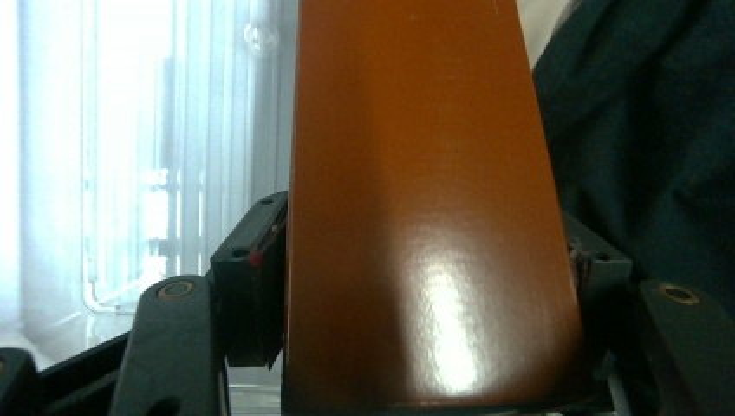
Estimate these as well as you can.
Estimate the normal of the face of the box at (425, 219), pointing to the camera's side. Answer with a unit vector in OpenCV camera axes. x=0.04, y=-0.31, z=-0.95
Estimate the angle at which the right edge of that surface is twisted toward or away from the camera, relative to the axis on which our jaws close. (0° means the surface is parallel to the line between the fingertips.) 3° away.
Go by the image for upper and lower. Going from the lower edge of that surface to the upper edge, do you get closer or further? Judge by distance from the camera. Further.
